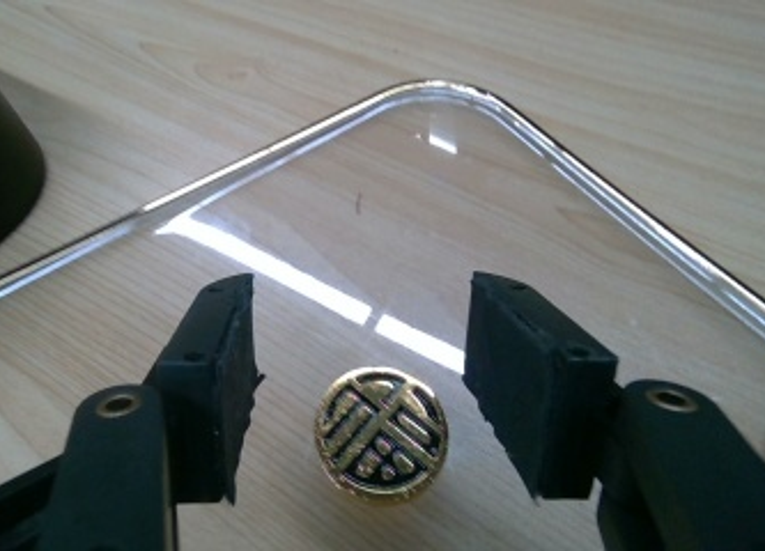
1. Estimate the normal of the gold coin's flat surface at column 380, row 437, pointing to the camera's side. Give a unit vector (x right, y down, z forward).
x=0.03, y=-0.42, z=-0.91
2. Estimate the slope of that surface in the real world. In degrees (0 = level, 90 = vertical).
6 degrees
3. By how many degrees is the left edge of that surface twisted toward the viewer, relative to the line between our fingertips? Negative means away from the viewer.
-5
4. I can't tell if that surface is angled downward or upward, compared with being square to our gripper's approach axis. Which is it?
Up
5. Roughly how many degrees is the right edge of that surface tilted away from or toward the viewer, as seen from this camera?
2 degrees away
